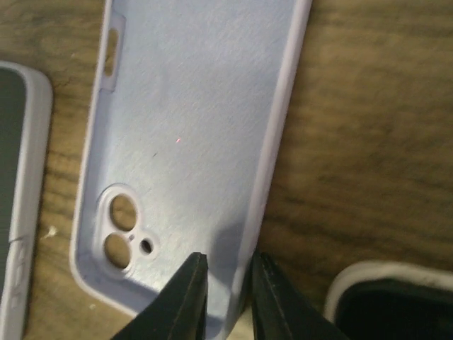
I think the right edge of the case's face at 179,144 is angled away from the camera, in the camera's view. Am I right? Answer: no
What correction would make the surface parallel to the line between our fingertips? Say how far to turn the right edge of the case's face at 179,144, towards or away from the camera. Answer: turn it away from the camera by 21 degrees
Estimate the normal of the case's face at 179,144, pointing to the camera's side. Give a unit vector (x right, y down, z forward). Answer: x=-0.37, y=0.02, z=-0.93
